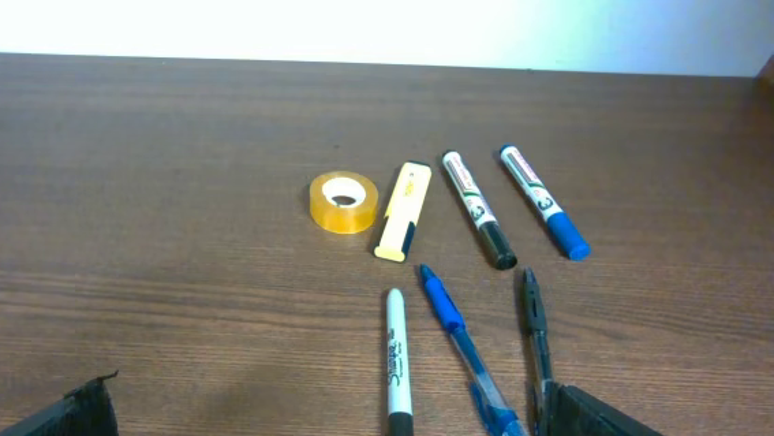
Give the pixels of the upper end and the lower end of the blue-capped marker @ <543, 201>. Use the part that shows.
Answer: <504, 146> and <583, 259>
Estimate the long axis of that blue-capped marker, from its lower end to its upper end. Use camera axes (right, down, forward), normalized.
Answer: x=-0.21, y=-0.67, z=0.72
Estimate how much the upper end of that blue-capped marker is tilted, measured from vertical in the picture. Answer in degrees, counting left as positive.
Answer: 35
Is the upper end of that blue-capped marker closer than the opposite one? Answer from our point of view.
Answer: nope
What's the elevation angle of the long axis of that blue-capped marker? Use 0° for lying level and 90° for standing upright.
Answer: 1 deg
